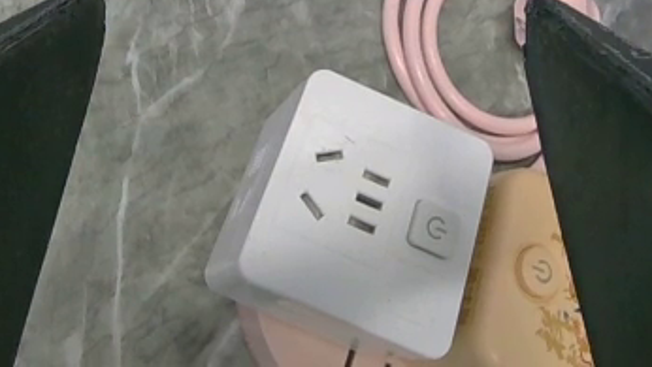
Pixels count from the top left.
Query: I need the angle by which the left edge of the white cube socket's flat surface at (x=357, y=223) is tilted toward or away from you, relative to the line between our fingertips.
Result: Toward by 17 degrees.
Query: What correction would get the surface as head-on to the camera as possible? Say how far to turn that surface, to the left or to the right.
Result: Turn it left by 18 degrees.
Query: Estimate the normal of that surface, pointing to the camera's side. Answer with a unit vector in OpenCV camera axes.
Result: (0.27, -0.15, -0.95)
